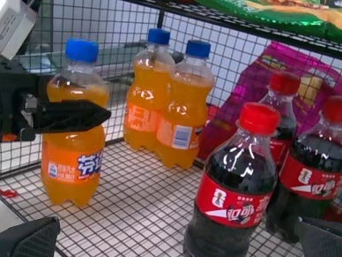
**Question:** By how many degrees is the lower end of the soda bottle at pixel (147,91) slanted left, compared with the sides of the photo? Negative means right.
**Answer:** 12

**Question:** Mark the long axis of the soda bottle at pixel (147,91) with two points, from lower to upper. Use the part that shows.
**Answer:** (135,149) and (161,28)

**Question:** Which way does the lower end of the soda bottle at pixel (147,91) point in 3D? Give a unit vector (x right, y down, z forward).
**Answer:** [-0.23, 0.96, 0.17]

